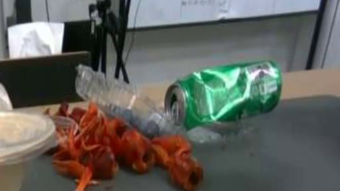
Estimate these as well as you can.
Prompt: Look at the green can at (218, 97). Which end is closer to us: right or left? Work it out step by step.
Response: Ends: left (165, 108); right (281, 83)
Axis, right to left (right, down, forward): (-0.88, 0.10, -0.47)
Result: Left.

